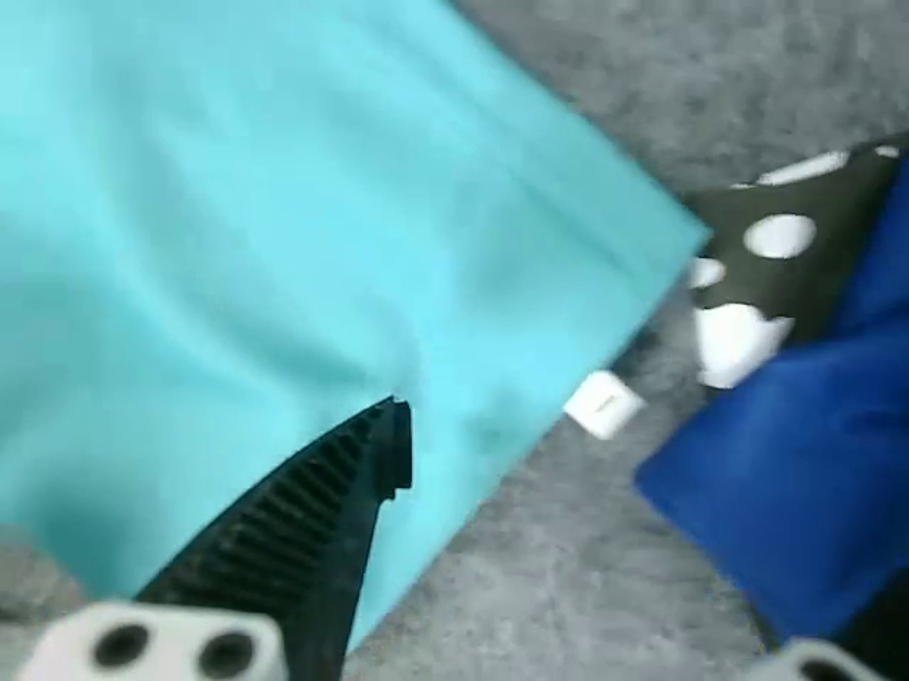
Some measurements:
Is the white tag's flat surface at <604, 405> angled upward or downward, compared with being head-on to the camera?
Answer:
down
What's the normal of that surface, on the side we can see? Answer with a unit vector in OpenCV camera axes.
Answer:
x=-0.07, y=0.38, z=-0.92
